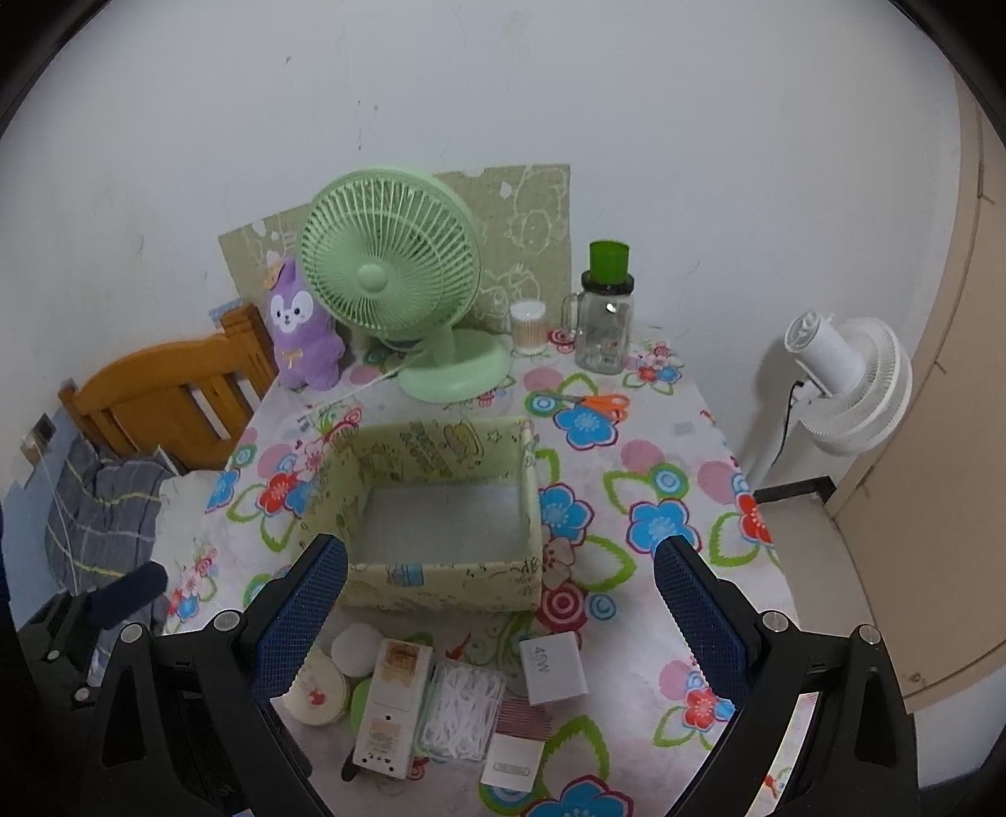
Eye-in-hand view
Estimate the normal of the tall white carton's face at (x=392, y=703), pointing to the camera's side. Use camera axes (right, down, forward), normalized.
x=-0.08, y=-0.74, z=-0.67

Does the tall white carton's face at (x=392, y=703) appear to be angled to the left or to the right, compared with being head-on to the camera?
to the left

